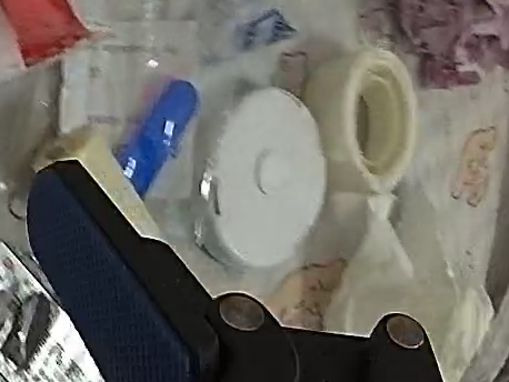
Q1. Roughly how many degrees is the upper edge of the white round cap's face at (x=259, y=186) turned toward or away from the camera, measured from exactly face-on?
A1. toward by 3 deg

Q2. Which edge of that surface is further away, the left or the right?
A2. right

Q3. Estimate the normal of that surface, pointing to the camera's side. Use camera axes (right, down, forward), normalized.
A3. x=0.70, y=0.04, z=-0.72

